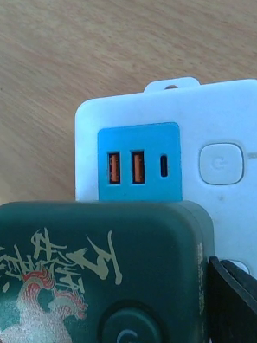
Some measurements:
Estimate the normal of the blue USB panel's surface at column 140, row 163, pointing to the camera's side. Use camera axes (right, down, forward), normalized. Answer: x=-0.30, y=-0.04, z=-0.95
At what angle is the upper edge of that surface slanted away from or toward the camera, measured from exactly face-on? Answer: Away from the camera by 3°
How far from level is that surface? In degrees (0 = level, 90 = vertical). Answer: 2°
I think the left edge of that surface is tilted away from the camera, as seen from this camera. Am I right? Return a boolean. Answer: True
